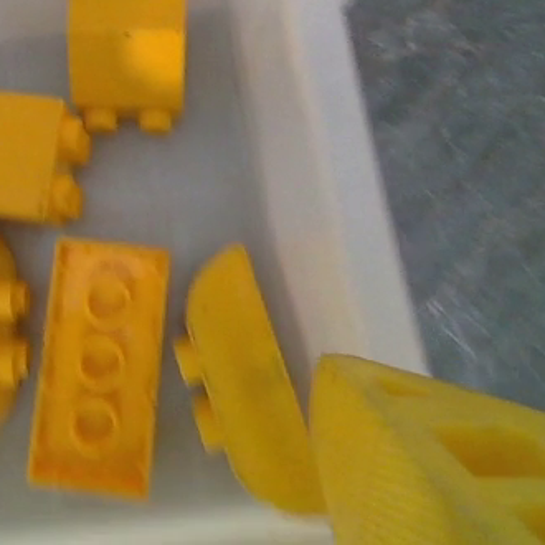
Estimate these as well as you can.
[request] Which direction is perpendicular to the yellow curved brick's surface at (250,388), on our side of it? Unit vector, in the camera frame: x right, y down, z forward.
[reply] x=0.11, y=-0.02, z=-0.99
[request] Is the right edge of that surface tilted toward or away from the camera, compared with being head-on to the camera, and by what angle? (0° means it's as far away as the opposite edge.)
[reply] Away by 4 degrees
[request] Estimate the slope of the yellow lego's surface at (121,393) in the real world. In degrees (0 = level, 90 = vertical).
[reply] 2 degrees
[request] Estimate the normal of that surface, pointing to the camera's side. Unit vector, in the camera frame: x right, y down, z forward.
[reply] x=0.13, y=-0.08, z=-0.99
